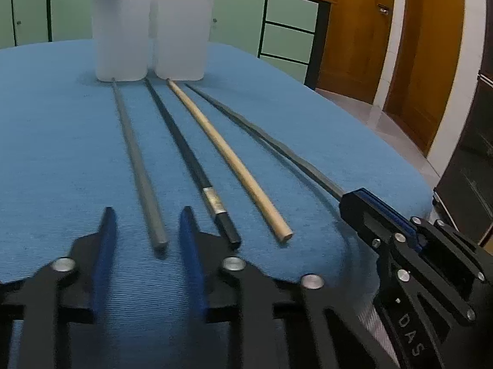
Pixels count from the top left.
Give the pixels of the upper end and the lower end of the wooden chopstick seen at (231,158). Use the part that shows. (168,79) and (288,240)
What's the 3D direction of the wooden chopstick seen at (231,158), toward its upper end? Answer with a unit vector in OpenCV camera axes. (-0.47, -0.65, 0.60)
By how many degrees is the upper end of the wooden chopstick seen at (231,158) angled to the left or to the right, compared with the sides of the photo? 37 degrees left
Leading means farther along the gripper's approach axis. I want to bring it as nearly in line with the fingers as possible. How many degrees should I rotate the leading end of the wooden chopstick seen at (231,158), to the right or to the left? turn it 12 degrees right
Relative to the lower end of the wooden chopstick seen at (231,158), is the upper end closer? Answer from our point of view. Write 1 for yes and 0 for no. 0
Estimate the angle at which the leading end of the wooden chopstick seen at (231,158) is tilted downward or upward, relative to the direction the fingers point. 18 degrees up
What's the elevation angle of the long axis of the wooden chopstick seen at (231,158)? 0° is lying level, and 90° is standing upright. 0 degrees
